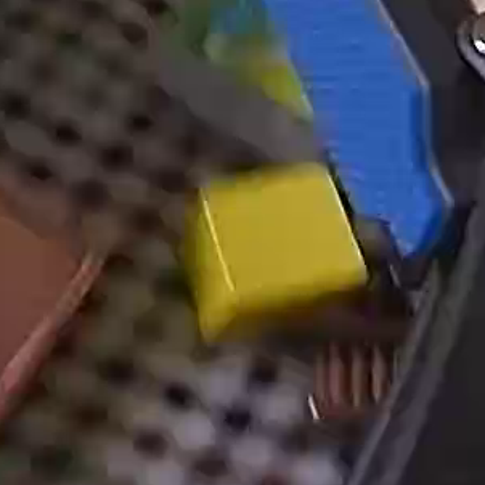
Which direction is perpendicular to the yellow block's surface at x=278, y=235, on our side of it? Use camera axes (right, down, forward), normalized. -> (0.25, -0.45, -0.86)
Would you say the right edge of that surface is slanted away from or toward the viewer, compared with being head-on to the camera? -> away from the viewer
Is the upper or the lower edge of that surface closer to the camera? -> the lower edge
